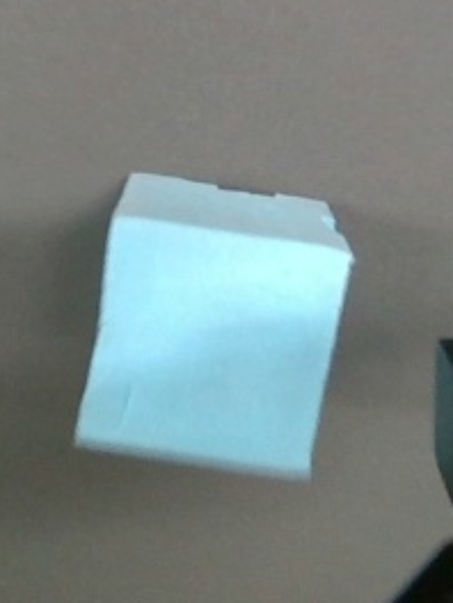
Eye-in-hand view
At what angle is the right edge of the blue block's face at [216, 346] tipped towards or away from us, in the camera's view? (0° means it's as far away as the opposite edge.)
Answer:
2° away from us
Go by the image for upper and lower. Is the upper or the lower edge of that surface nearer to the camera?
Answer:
the upper edge
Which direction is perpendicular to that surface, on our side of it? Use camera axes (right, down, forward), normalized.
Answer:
(0.05, 0.29, -0.96)
